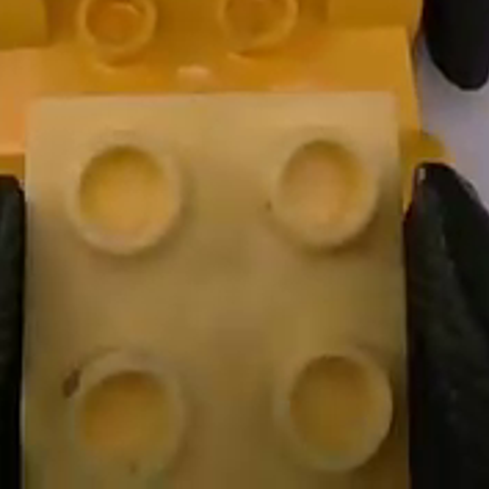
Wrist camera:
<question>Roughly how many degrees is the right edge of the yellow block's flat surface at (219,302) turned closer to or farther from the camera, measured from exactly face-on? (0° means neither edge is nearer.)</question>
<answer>5° farther.</answer>
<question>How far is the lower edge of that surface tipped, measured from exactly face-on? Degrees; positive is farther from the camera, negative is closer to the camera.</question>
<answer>2</answer>
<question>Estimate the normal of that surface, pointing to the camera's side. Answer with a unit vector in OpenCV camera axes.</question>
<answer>(0.10, 0.00, -0.99)</answer>
